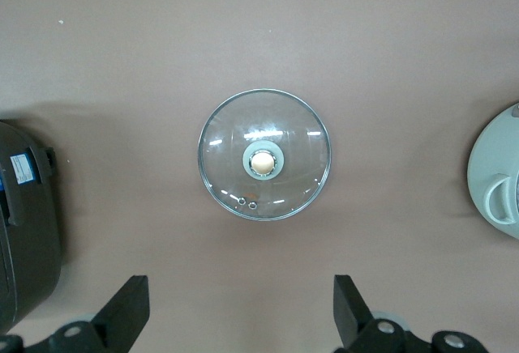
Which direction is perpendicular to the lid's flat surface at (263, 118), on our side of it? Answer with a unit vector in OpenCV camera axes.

[-0.03, 0.21, -0.98]

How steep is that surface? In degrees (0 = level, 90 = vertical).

0 degrees

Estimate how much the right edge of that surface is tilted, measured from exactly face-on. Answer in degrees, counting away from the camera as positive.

-1

